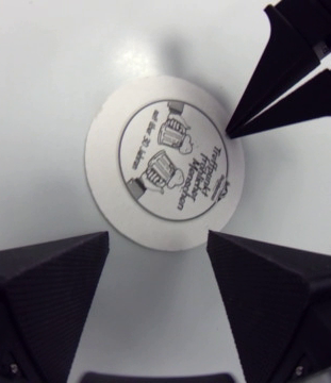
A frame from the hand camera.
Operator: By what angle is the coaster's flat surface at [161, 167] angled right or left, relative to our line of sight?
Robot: 25° right
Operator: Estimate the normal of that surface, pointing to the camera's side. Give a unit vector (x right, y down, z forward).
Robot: x=0.43, y=-0.02, z=-0.90
